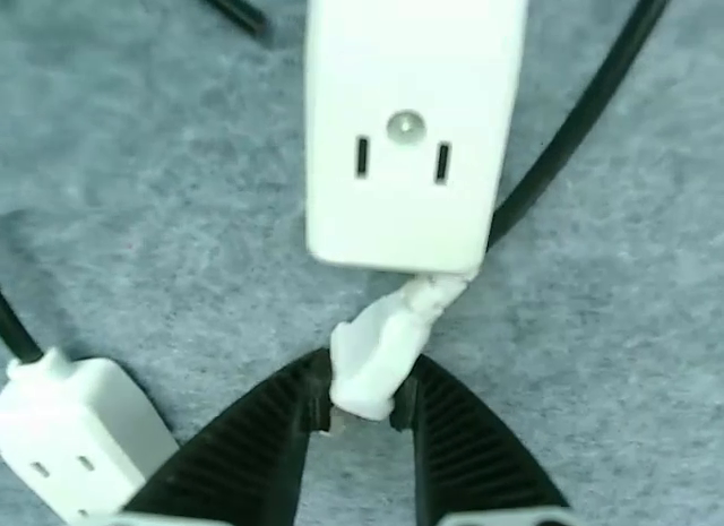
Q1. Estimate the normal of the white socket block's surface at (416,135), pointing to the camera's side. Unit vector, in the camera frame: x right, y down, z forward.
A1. [-0.02, 0.49, -0.87]

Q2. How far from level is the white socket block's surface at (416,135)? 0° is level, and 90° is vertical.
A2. 4 degrees

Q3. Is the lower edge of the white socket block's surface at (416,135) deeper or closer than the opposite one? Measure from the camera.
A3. deeper

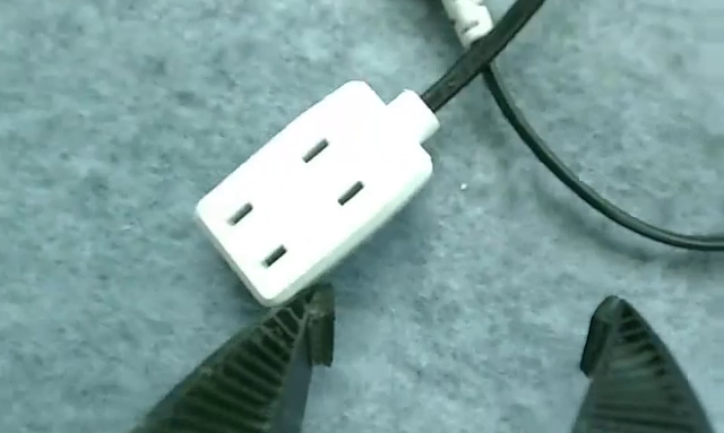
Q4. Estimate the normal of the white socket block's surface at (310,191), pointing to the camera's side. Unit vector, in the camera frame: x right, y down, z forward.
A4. [-0.09, -0.04, -0.99]

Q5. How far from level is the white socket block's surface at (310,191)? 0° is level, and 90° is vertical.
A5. 5 degrees

